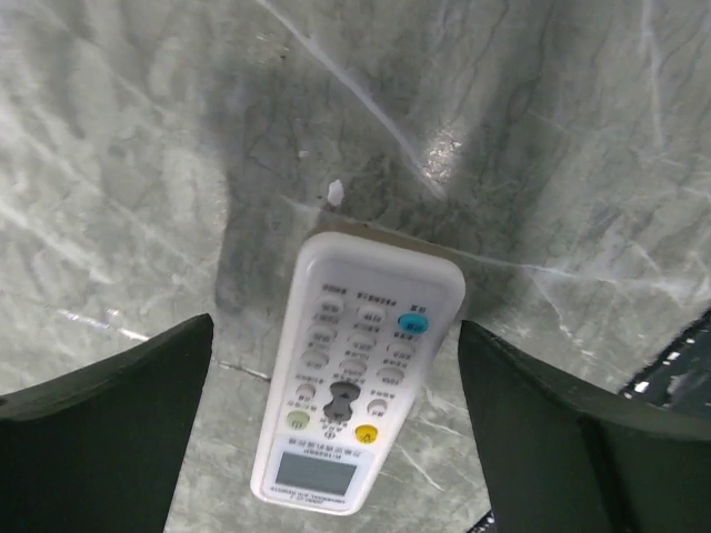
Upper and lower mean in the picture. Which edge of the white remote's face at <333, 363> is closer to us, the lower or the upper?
upper
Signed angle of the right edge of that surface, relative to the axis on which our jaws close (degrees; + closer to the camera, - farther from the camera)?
1
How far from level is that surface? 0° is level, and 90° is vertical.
1 degree
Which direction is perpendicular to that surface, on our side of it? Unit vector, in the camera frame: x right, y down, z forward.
x=-0.03, y=0.53, z=-0.85
